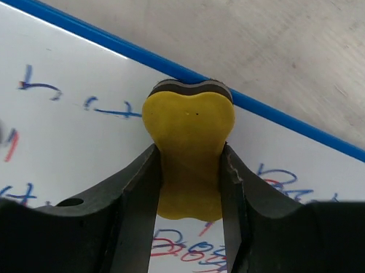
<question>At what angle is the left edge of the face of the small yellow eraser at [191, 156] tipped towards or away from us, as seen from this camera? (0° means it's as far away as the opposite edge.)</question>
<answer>3° away</answer>
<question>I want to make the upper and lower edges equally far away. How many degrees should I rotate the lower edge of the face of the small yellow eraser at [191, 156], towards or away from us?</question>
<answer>turn it 36° towards us</answer>
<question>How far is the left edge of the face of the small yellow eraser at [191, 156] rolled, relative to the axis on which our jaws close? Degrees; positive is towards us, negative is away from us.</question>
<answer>0</answer>
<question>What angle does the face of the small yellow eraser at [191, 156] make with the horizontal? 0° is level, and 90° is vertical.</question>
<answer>24°</answer>
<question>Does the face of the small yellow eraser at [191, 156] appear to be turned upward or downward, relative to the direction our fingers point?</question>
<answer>up</answer>
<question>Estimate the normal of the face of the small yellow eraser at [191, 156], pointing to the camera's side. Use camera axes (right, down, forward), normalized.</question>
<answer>(-0.07, 0.54, -0.84)</answer>
